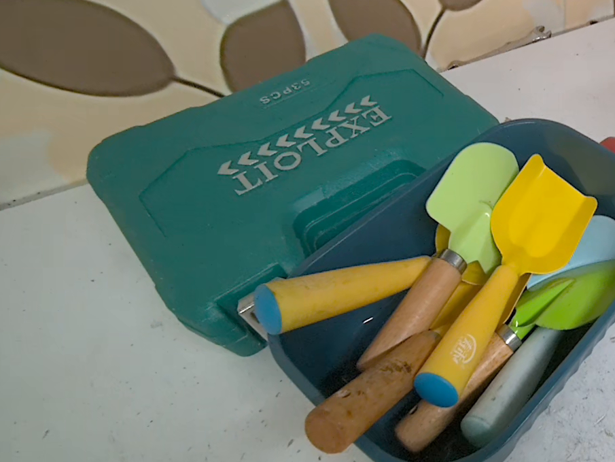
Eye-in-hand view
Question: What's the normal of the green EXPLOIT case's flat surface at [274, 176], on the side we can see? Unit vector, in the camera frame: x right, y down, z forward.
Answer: [-0.36, -0.63, -0.69]

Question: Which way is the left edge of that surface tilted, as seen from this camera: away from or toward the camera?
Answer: away from the camera

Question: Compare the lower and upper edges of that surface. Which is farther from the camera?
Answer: the upper edge

